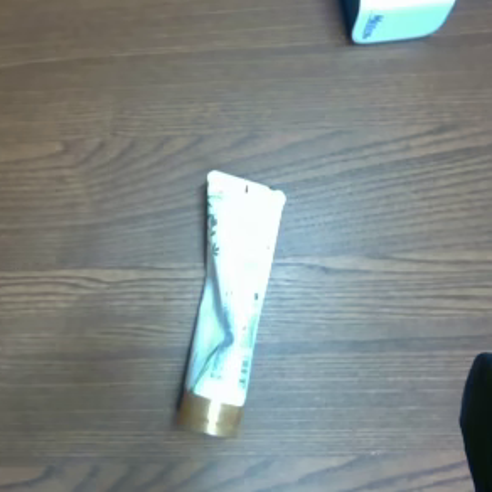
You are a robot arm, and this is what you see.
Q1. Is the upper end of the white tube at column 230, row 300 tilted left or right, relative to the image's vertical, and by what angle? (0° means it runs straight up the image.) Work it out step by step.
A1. Ends: upper column 251, row 176; lower column 208, row 433
Result: 9 degrees right

